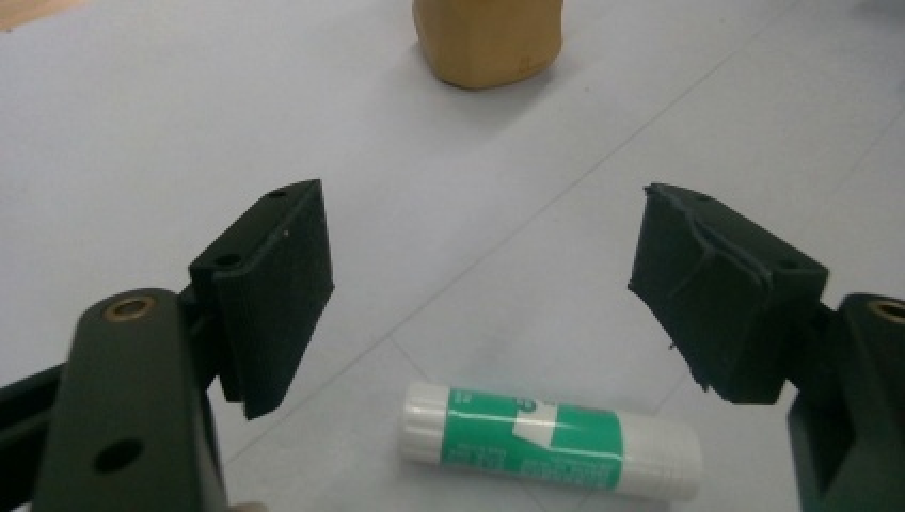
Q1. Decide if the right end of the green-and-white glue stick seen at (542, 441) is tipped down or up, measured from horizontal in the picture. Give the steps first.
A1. Ends: right (701, 466); left (403, 418)
Result: down

